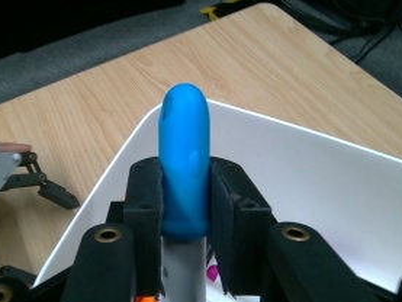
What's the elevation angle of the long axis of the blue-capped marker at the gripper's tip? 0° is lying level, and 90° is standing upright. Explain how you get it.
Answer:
Ends: upper 184,83; lower 187,240
Axis, lower to upper (right, down, forward): x=-0.02, y=-0.99, z=0.17
Up: x=0.08, y=-0.55, z=-0.83
Result: 24 degrees.
